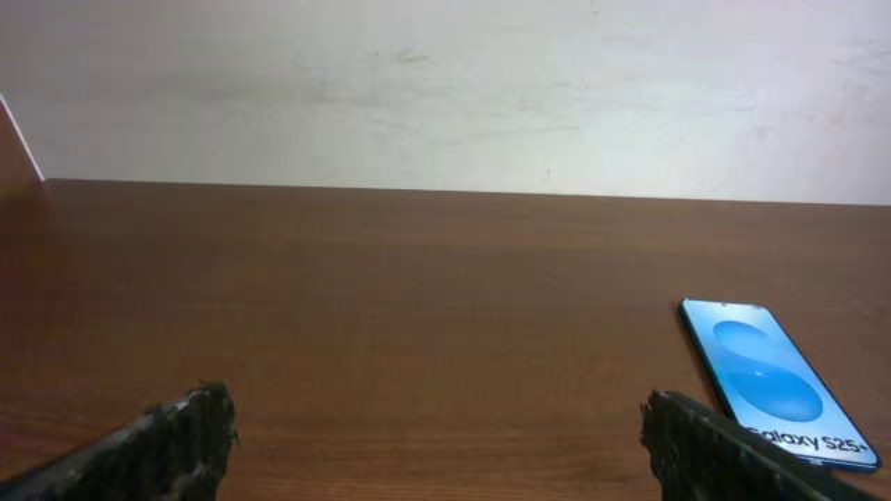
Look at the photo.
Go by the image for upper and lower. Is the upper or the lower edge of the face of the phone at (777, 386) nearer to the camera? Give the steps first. Normal (right, down, forward): [0.00, -0.86, -0.51]
Result: Lower
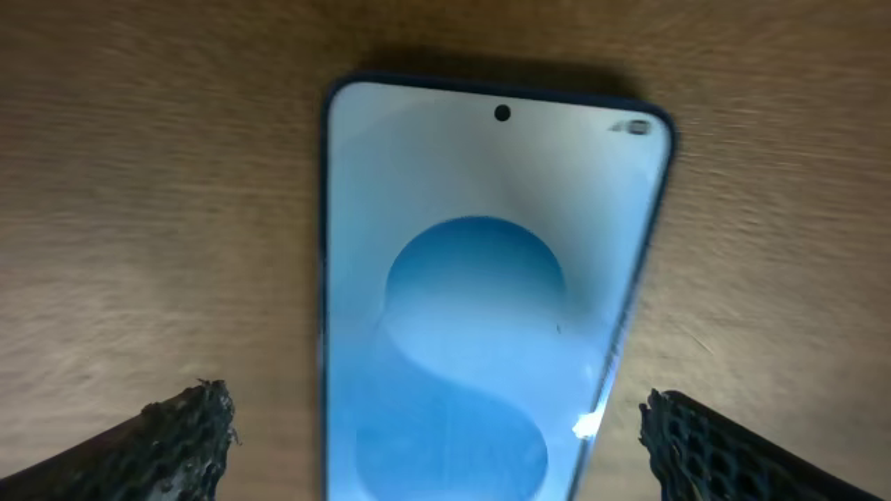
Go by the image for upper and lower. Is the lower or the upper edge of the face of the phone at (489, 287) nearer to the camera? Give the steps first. Normal (right, down, forward): [-0.01, 0.37, -0.93]
Result: Upper
